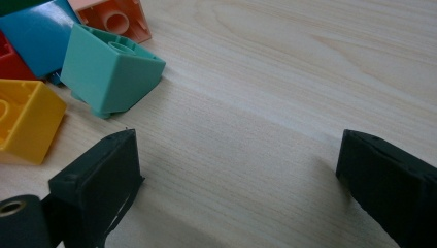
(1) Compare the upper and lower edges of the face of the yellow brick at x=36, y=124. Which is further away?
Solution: The lower edge
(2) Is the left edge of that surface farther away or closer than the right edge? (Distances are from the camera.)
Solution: Closer
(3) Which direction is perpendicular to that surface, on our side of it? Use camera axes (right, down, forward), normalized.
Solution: x=0.99, y=0.10, z=-0.03
